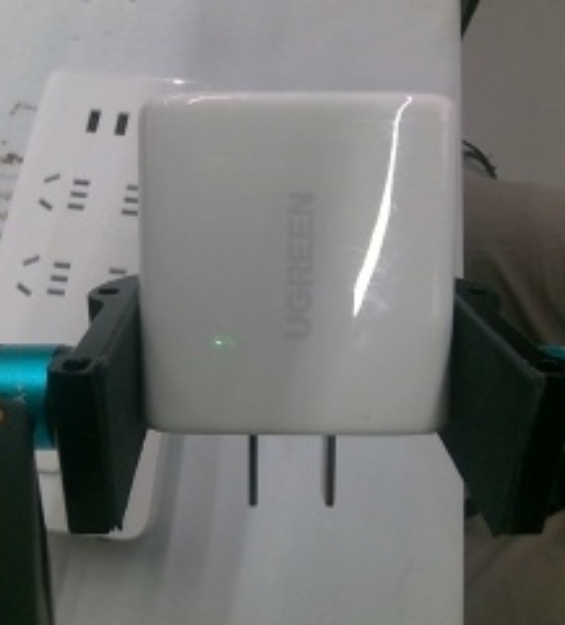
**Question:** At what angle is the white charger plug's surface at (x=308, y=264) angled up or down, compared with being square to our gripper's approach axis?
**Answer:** Up by 11°.

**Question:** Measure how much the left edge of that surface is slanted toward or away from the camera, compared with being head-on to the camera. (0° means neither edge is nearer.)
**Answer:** Toward by 6°.

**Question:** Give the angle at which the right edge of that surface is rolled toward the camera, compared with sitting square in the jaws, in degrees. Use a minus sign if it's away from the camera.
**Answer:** 1

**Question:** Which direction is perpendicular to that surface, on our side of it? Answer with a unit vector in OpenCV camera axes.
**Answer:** x=0.06, y=0.12, z=-0.99

